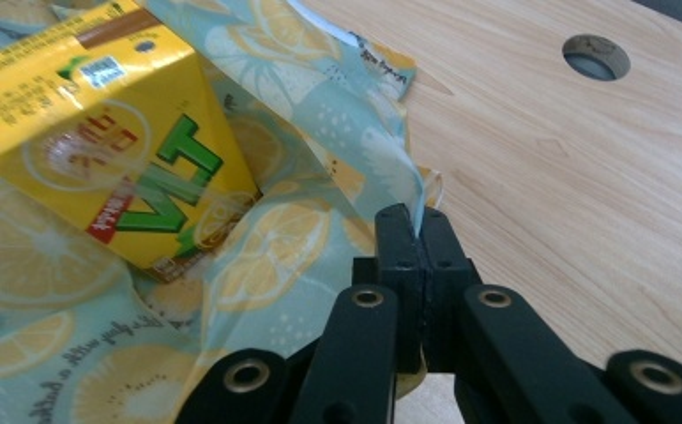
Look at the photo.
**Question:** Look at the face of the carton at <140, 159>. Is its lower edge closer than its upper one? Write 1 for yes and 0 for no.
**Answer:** 0

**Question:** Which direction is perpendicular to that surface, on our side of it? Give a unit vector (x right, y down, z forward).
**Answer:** x=0.67, y=0.64, z=-0.38

